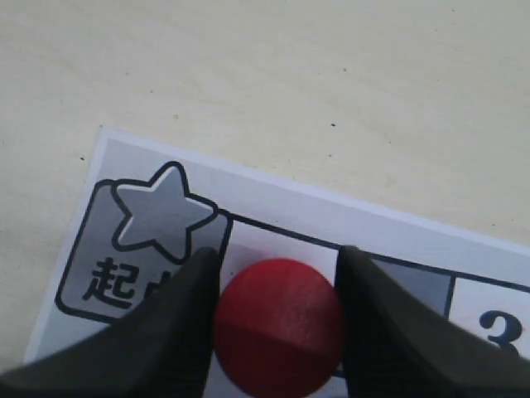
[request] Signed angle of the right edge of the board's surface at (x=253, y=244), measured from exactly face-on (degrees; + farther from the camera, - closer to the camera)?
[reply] 6
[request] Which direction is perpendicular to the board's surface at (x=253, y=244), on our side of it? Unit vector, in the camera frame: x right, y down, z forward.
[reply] x=0.13, y=-0.11, z=-0.98
